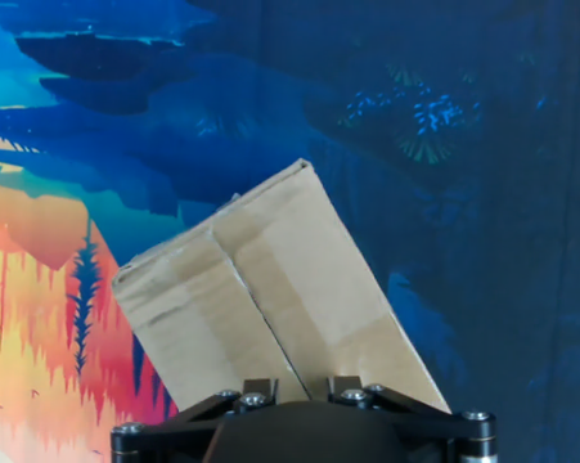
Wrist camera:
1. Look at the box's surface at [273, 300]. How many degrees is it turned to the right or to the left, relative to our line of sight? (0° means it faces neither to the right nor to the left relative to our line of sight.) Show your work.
Normal (right, down, forward): (-0.03, 0.04, -1.00)
Result: 3 degrees to the left
